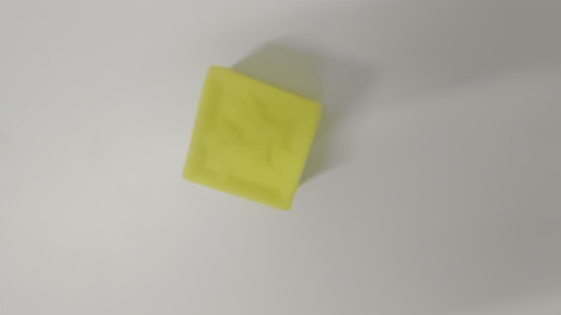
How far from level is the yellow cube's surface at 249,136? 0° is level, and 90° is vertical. 2°
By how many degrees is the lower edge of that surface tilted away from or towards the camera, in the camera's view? away by 6°
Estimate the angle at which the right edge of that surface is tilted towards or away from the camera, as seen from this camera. towards by 5°
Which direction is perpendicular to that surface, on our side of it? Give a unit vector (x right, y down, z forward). (-0.03, 0.14, -0.99)
